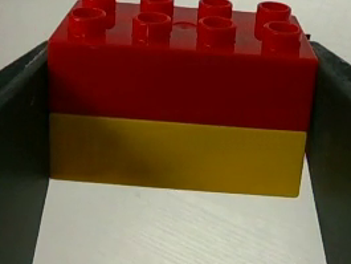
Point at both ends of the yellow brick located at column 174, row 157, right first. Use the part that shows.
column 304, row 168 and column 46, row 146
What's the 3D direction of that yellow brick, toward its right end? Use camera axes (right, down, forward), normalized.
x=0.99, y=0.08, z=-0.06
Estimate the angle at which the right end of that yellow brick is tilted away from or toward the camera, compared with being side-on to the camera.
toward the camera by 4 degrees
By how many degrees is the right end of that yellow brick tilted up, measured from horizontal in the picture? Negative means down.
-5
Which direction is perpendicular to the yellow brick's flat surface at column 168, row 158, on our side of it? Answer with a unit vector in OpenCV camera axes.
x=-0.09, y=0.49, z=-0.87
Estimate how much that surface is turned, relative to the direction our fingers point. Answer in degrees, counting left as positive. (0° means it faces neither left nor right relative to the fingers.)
5
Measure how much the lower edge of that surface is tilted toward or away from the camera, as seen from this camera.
away from the camera by 32 degrees
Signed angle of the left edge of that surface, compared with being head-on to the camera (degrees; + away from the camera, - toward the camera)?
7
